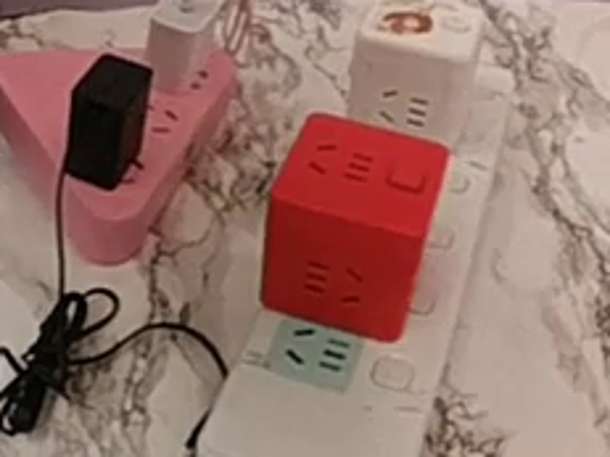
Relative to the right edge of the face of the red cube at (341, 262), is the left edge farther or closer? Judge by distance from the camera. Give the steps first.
Normal (right, down, forward): [-0.26, 0.62, -0.74]
Result: farther

